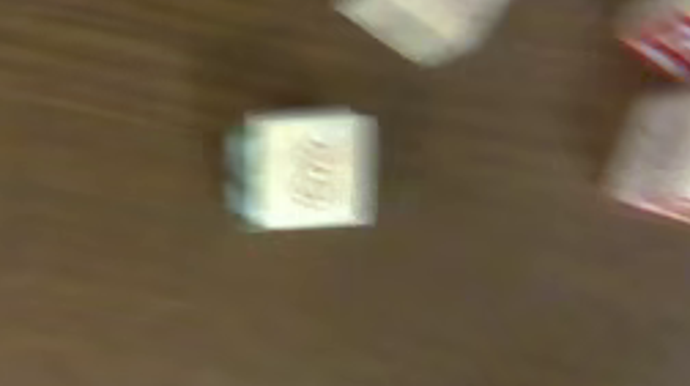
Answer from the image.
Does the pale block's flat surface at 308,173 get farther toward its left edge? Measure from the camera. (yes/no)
no
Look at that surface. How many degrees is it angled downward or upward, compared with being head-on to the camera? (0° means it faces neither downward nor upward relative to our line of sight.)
0°
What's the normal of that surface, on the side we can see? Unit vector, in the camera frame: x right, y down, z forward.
(0.31, 0.02, -0.95)
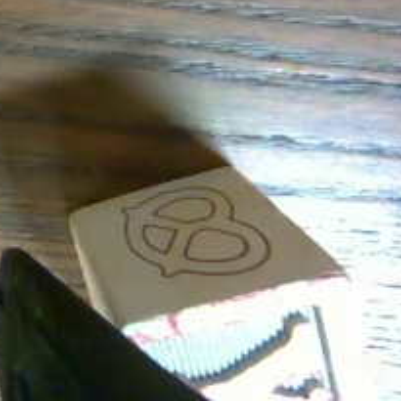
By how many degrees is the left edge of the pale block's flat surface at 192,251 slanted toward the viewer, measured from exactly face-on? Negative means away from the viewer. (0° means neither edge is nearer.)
-6
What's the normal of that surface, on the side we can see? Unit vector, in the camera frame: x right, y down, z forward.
(-0.08, -0.79, -0.61)
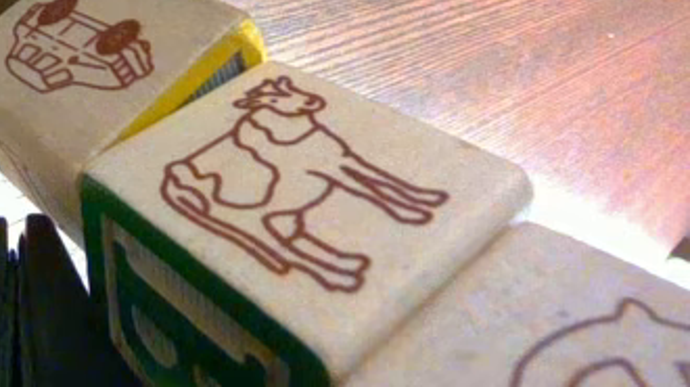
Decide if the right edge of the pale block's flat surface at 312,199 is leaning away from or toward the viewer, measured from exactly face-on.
away
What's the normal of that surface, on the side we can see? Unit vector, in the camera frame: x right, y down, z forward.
(0.15, -0.70, -0.70)
